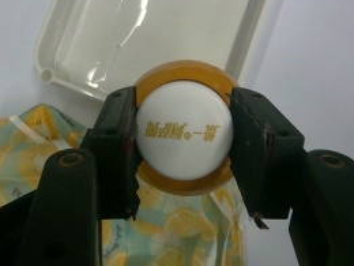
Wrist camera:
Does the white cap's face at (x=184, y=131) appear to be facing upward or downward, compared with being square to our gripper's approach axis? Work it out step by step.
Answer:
Normal (right, down, forward): [0.00, 0.12, -0.99]
Fingers: [-0.06, -0.40, 0.92]
Result: Up.
